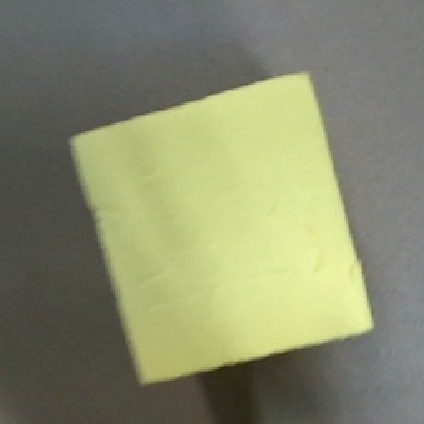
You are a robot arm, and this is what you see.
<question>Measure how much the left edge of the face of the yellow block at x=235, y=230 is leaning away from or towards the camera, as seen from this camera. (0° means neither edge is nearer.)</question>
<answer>5° away.</answer>
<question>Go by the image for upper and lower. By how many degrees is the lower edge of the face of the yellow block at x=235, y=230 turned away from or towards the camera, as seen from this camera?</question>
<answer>1° towards.</answer>
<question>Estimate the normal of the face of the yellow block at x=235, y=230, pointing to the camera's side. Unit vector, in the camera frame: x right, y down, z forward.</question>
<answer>x=-0.12, y=-0.05, z=-0.99</answer>
